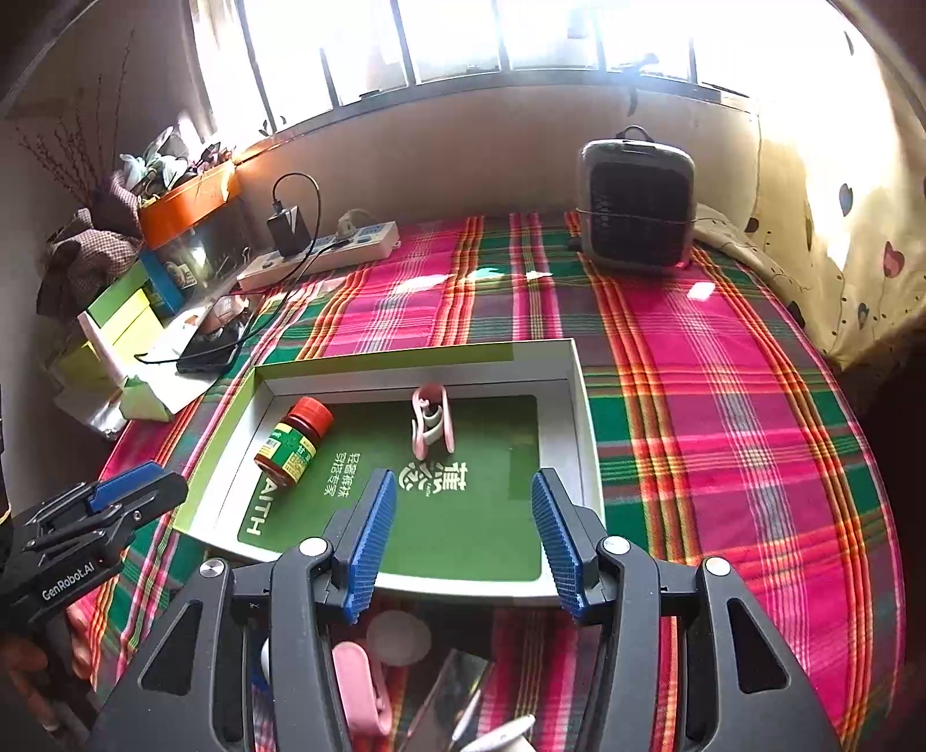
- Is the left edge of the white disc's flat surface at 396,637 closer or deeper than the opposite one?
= deeper
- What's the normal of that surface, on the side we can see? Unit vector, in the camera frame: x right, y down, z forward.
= x=-0.09, y=-0.67, z=-0.74
